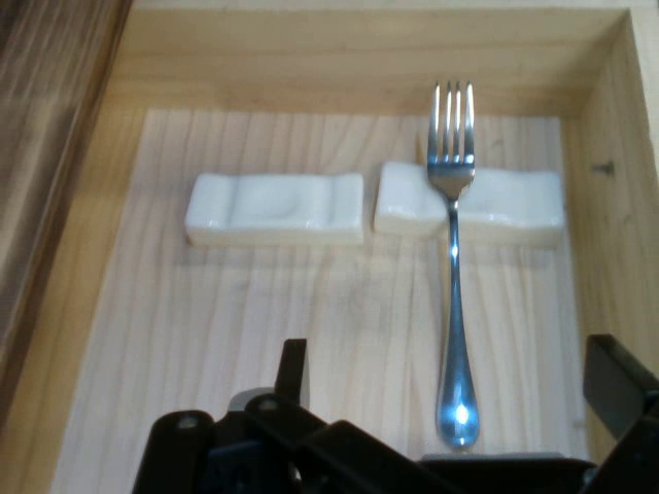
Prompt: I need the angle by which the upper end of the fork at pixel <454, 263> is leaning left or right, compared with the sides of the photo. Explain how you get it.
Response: Ends: upper <450, 82>; lower <459, 447>
Result: 1 deg left

